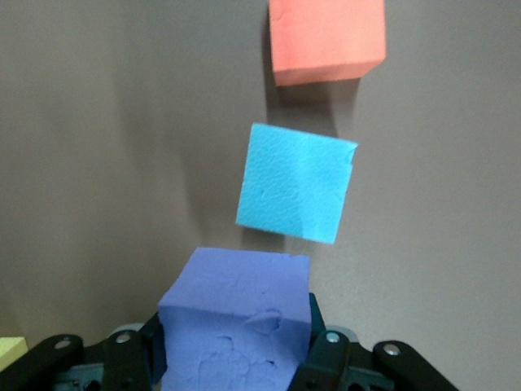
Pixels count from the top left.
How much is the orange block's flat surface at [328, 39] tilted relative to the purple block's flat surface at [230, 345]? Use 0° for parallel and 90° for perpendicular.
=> 2°
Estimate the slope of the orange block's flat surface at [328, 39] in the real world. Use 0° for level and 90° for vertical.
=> 1°
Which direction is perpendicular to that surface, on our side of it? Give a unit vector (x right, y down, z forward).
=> [-0.08, 0.20, -0.98]
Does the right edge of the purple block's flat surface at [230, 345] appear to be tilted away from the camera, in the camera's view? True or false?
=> false
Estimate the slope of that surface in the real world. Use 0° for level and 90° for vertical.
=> 1°
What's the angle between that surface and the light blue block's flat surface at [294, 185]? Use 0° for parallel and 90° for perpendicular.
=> 1°
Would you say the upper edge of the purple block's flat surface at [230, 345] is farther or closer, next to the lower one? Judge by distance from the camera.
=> closer
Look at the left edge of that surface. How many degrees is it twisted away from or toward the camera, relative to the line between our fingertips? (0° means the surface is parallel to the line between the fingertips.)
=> 6° away from the camera
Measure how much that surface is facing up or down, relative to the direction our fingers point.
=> 6° down
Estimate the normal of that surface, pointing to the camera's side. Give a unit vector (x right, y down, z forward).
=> [-0.11, 0.18, -0.98]
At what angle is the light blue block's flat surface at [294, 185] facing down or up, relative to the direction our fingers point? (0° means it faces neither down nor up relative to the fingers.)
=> 6° down
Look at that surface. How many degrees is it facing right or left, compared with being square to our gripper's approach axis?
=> 5° left
